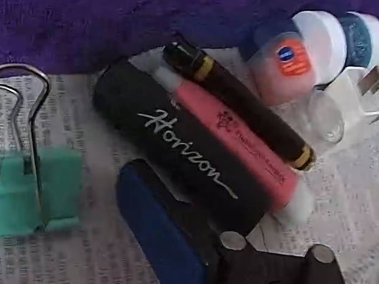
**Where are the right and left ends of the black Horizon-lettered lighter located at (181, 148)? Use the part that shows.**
(258, 222) and (99, 77)

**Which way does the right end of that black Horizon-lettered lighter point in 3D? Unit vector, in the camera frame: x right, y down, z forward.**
x=0.75, y=0.65, z=0.12

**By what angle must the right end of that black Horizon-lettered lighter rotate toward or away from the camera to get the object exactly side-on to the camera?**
turn it toward the camera by 7 degrees

